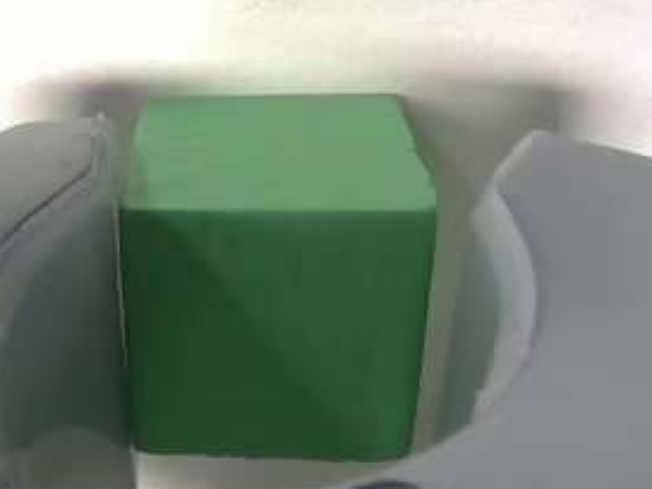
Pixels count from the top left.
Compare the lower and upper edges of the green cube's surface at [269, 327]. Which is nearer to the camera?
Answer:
Upper
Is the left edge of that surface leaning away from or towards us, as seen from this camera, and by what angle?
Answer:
5° towards
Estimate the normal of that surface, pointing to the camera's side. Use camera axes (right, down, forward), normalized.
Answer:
(0.13, 0.41, -0.90)
